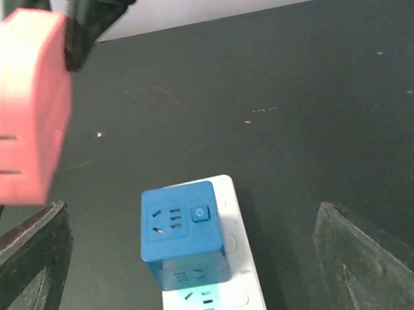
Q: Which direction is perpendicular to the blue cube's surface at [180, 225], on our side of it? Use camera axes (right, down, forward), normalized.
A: (-0.13, -0.62, -0.77)
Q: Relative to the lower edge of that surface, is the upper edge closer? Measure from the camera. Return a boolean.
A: false
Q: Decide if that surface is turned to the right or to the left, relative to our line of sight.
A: left
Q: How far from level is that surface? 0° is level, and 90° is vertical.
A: 0°
